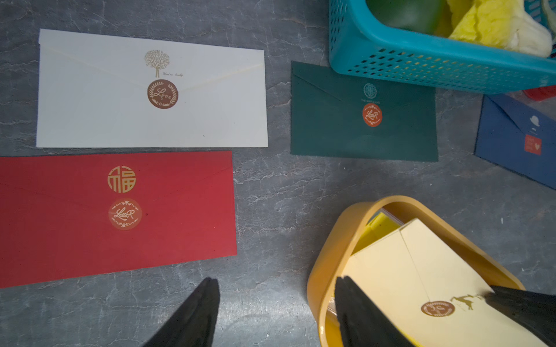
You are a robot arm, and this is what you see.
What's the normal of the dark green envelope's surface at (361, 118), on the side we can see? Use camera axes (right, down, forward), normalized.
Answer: x=0.21, y=-0.05, z=-0.98
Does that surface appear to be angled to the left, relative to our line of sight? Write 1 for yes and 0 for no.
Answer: 0
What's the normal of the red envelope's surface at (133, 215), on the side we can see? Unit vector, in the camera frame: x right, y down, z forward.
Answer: x=0.21, y=-0.05, z=-0.98
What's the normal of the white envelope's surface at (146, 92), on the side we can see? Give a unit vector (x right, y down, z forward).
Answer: x=0.21, y=-0.07, z=-0.97
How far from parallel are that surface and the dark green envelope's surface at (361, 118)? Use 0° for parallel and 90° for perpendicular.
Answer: 1°
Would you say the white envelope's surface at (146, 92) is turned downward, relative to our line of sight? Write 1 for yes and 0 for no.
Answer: 0
